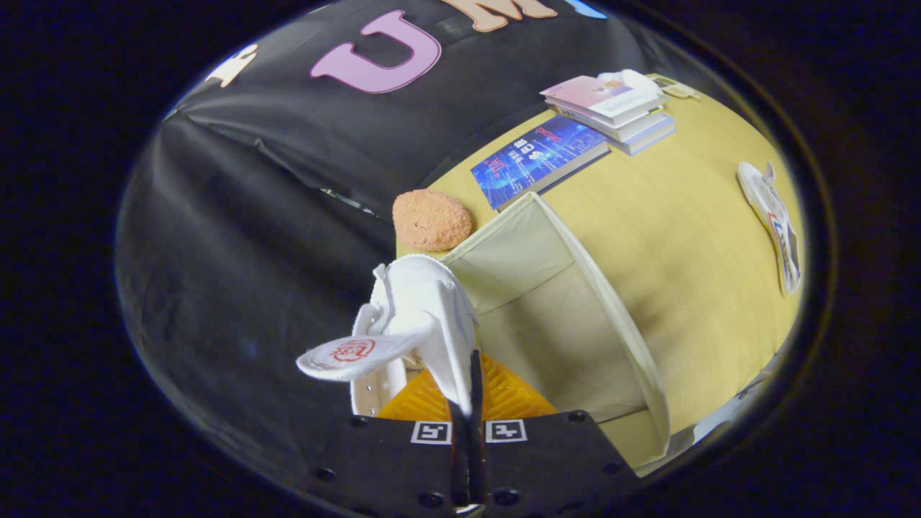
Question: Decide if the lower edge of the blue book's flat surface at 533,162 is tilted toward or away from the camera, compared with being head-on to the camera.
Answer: toward

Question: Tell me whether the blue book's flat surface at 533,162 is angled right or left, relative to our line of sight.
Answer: left

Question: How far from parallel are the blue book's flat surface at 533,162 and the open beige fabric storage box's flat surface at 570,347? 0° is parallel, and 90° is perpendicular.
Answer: 2 degrees

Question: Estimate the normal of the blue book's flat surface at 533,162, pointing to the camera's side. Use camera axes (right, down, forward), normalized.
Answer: x=-0.60, y=-0.38, z=-0.70

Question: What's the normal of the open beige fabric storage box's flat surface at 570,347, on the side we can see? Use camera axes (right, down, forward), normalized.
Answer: x=-0.62, y=-0.35, z=-0.70

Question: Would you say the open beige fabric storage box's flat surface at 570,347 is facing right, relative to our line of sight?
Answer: no

